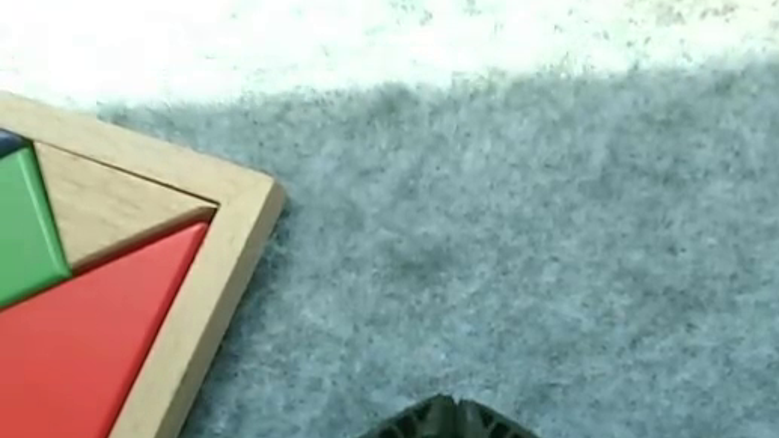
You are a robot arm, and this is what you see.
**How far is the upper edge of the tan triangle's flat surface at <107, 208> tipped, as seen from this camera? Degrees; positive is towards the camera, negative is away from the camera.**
-25

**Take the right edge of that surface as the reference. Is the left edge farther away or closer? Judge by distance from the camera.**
Farther away.

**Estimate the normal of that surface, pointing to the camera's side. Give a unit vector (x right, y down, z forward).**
(-0.20, -0.37, -0.91)

